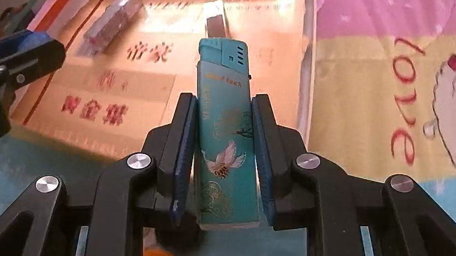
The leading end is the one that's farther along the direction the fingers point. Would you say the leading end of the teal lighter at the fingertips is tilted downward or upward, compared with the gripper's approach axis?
upward
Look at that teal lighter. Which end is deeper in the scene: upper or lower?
the upper end
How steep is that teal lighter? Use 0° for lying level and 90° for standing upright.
10 degrees
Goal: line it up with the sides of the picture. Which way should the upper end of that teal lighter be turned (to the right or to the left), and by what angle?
turn it to the right by 1 degree
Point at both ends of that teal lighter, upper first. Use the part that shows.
(223, 37) and (227, 228)
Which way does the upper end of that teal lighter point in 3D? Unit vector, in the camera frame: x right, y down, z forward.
(-0.02, -0.96, 0.29)
